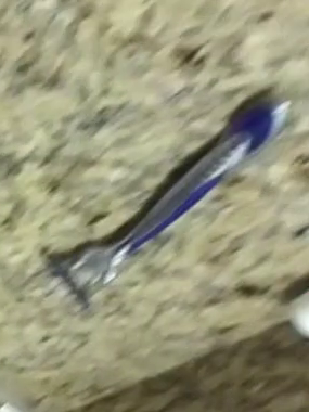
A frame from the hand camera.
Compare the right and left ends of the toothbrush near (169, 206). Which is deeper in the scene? left
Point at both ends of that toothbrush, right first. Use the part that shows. (285, 101) and (69, 295)
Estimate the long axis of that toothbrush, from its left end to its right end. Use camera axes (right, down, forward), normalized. x=0.56, y=-0.58, z=-0.59
